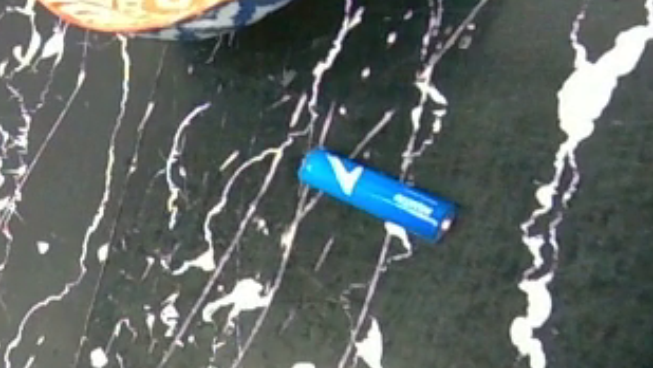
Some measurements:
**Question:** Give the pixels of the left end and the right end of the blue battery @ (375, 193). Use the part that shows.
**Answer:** (303, 162) and (450, 225)

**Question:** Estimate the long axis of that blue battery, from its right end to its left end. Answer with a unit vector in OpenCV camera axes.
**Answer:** (-0.83, -0.40, 0.39)

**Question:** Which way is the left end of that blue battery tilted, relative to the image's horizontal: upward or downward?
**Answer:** Upward.

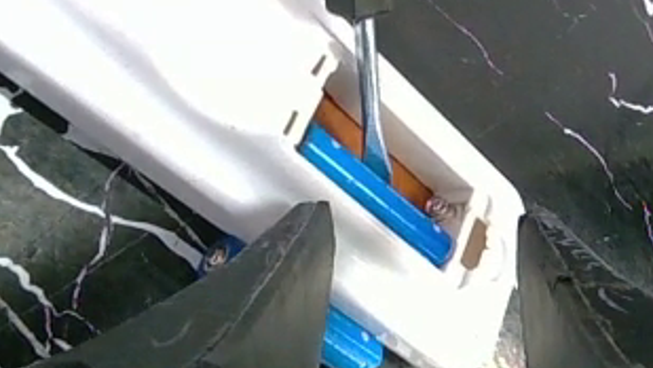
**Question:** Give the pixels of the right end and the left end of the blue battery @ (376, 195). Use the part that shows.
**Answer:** (450, 256) and (303, 135)

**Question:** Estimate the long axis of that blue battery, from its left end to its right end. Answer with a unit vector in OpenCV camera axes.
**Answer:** (0.69, 0.55, 0.48)

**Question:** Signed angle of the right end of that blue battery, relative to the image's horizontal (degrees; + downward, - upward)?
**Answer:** 39

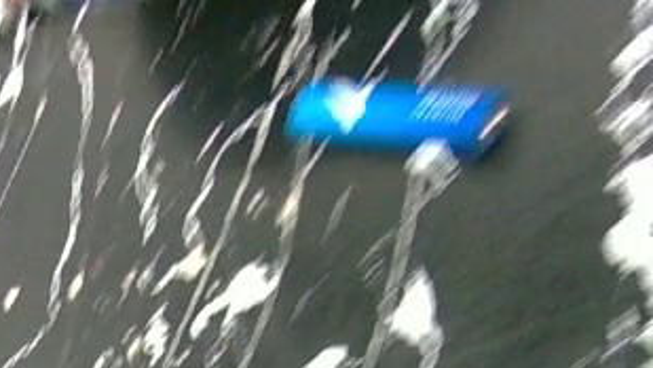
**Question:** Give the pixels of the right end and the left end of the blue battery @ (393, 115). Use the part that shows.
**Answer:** (505, 123) and (290, 108)

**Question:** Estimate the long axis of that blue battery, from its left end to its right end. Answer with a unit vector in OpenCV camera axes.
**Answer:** (0.84, 0.17, -0.52)

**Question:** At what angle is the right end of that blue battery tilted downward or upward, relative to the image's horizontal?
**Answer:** 4° downward.

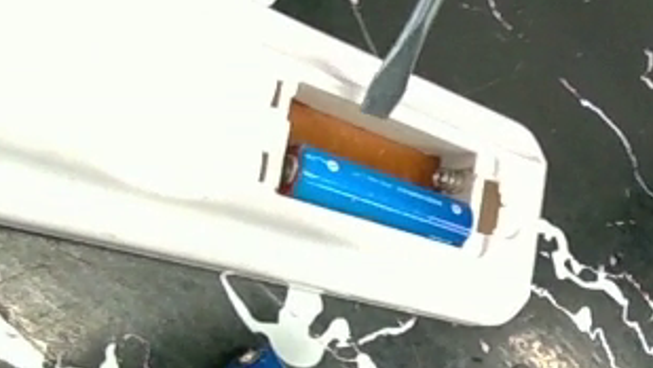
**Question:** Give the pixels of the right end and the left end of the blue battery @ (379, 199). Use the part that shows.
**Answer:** (473, 228) and (283, 168)

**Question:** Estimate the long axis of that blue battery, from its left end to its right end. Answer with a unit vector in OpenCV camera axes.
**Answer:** (0.82, 0.26, 0.50)

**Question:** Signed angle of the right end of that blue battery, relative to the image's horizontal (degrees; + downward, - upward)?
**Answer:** 18

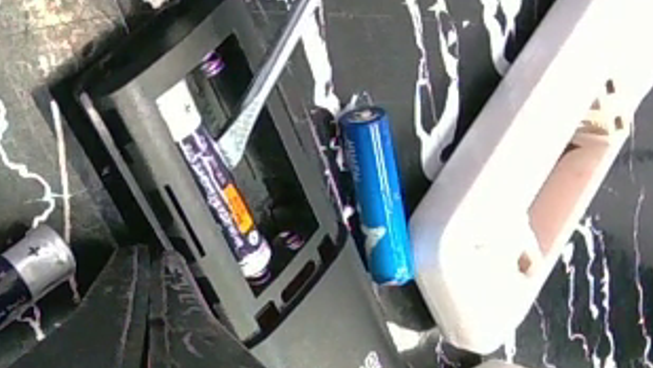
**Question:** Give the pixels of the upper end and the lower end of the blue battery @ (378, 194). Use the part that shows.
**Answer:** (362, 106) and (394, 285)

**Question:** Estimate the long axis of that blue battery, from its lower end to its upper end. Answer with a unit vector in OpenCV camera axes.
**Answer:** (-0.18, -0.89, -0.42)

